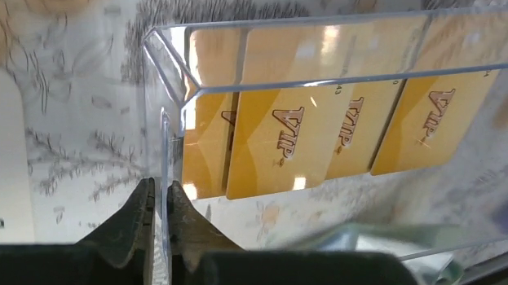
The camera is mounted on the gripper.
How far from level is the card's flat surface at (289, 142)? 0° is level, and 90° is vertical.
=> 8°
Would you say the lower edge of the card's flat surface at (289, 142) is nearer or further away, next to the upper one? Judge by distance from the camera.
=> further away
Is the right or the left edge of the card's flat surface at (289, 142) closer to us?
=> the left edge
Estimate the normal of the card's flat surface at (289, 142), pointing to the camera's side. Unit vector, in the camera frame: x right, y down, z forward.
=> [0.39, 0.55, -0.74]
